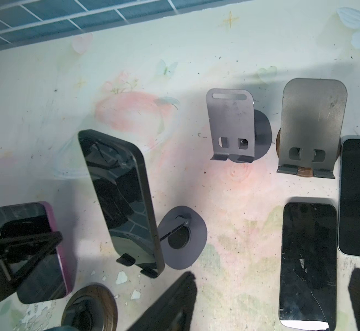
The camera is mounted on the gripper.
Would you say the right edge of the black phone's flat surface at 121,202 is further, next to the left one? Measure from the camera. No
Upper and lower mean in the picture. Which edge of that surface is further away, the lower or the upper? The lower edge
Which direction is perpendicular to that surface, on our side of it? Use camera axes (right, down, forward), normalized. (-0.68, 0.36, -0.64)
